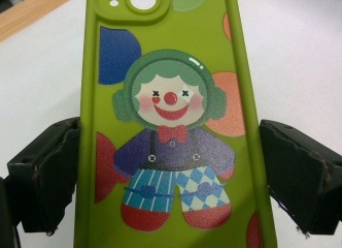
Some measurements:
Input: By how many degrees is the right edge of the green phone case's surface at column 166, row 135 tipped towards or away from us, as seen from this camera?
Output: 6 deg away
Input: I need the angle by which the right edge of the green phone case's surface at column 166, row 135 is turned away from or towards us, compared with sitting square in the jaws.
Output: 1 deg away
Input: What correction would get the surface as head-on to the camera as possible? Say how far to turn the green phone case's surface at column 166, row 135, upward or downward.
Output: turn it 10 deg down
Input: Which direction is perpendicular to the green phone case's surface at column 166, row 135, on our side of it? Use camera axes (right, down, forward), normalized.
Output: [0.12, -0.23, -0.97]
